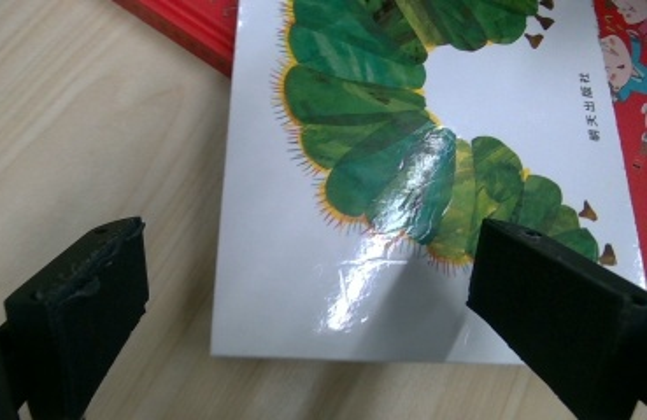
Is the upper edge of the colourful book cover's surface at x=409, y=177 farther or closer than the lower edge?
Farther
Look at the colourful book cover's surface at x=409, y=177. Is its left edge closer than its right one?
Yes
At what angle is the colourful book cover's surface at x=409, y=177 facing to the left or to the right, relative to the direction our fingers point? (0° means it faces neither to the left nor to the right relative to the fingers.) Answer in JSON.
{"direction": "right", "degrees": 9}
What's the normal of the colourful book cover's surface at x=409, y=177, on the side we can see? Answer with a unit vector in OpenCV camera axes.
[0.26, -0.21, -0.94]
